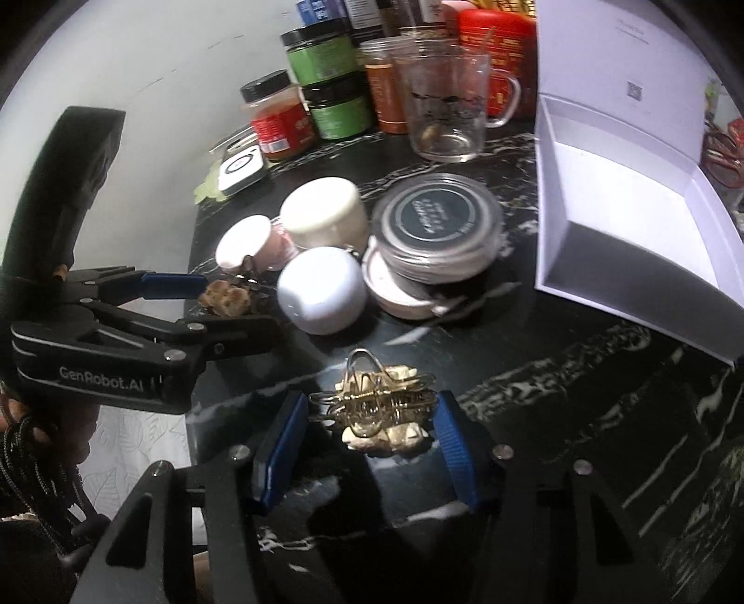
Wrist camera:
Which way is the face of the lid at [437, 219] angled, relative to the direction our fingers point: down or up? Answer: Up
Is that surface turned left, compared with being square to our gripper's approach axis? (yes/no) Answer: Yes
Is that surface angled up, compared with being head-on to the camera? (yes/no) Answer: Yes
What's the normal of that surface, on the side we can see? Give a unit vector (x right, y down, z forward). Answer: [-0.29, -0.45, -0.85]
